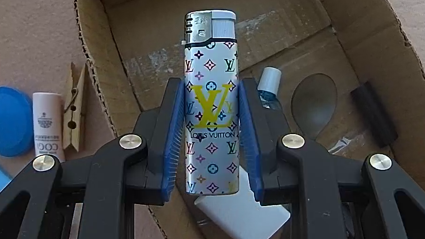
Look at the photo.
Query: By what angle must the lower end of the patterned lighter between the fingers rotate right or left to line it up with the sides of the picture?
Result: 0°.
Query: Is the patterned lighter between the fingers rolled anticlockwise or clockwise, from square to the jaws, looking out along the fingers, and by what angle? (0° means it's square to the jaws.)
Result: Anticlockwise by 1°.
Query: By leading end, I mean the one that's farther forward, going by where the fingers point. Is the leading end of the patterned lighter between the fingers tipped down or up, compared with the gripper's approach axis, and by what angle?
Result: Up by 58°.
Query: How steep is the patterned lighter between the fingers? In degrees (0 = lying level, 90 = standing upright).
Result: 7°.
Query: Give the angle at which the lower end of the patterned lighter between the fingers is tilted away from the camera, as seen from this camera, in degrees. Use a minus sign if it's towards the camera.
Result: 1
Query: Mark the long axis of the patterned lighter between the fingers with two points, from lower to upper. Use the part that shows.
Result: 211,195 and 210,10
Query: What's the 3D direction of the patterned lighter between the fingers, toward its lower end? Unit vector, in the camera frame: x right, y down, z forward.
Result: x=0.01, y=1.00, z=0.08
